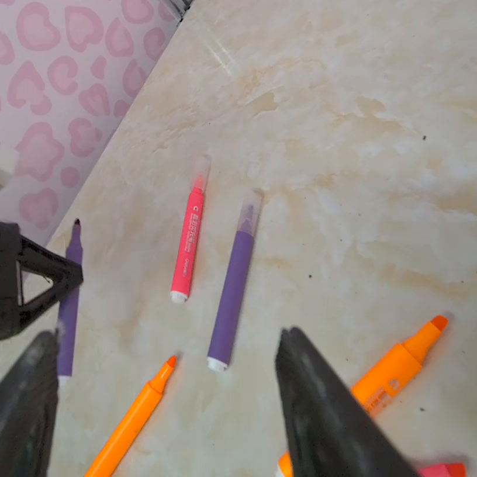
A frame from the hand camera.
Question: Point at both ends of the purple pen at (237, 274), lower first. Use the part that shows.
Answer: (216, 371) and (255, 188)

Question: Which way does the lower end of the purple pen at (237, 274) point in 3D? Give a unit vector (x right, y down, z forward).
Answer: [-0.23, 0.90, -0.38]

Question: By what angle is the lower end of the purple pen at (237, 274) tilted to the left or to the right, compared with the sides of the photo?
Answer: to the left by 12 degrees

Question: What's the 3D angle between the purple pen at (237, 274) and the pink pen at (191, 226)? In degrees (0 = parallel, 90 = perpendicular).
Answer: 9 degrees

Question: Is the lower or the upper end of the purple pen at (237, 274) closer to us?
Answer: the lower end

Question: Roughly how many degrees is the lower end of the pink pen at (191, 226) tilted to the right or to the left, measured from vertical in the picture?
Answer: to the left by 10 degrees

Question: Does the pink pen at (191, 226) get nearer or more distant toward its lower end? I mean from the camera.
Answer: nearer

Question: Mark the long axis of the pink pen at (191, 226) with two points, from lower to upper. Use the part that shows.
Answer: (177, 302) and (204, 155)

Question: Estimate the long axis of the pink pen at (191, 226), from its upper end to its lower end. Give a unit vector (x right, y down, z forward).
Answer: [-0.11, 0.88, -0.47]

